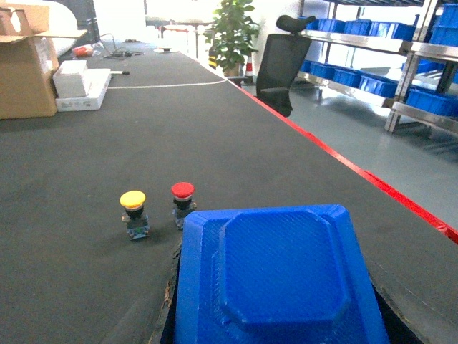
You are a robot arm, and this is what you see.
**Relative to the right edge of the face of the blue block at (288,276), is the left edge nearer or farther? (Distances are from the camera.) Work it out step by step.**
Normal (right, down, forward): [0.09, -0.52, -0.85]
Result: nearer

